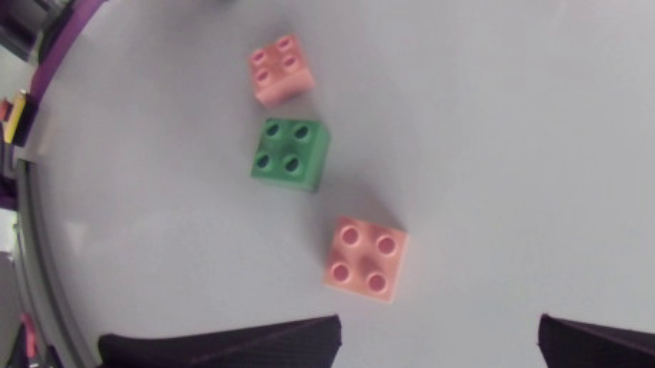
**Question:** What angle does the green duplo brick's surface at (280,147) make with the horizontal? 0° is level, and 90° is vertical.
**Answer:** 2 deg

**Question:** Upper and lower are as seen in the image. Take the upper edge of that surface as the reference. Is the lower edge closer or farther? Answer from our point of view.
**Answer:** closer

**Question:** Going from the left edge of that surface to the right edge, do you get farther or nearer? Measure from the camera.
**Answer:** nearer

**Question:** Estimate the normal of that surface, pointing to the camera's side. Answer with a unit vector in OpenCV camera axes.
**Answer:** (-0.25, -0.25, -0.94)

